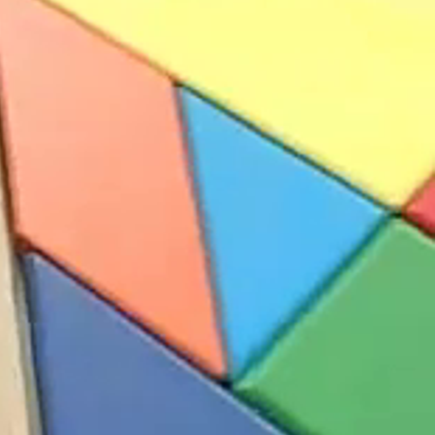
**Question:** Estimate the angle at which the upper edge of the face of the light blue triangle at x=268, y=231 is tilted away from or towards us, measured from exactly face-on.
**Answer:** 25 deg away

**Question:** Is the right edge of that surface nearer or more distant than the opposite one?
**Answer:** More distant

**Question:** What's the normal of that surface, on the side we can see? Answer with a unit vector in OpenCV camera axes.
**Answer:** (0.19, -0.42, -0.89)

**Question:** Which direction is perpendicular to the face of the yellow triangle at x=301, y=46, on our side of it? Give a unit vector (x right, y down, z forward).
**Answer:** (0.19, -0.43, -0.88)

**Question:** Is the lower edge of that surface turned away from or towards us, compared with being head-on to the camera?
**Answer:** Towards

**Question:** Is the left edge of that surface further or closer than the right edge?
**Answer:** Closer

